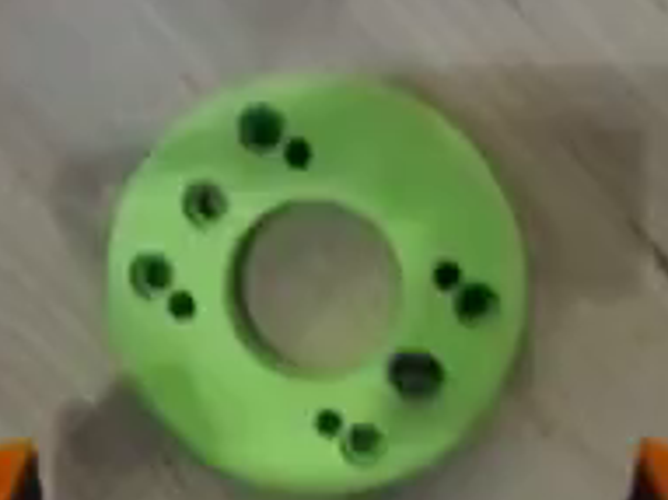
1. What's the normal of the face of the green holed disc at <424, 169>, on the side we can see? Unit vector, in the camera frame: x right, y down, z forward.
[-0.03, 0.04, -1.00]
